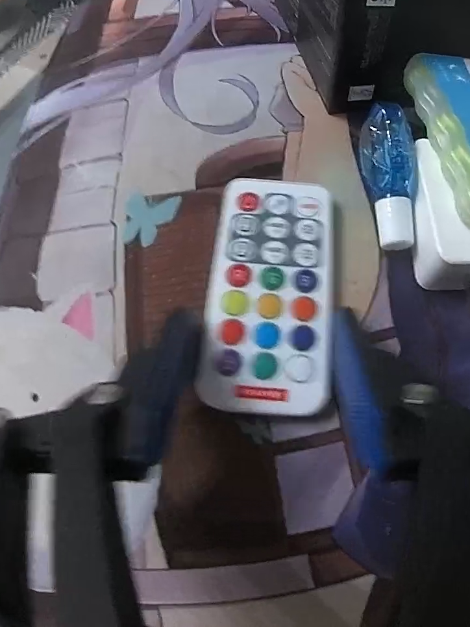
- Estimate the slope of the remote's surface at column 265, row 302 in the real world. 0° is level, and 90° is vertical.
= 2 degrees.
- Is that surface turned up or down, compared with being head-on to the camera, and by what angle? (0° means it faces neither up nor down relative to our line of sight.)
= Up by 19 degrees.
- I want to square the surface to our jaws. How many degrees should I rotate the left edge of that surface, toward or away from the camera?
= Turn it toward the camera by 1 degree.
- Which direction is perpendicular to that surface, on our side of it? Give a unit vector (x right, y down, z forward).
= x=-0.07, y=-0.30, z=-0.95
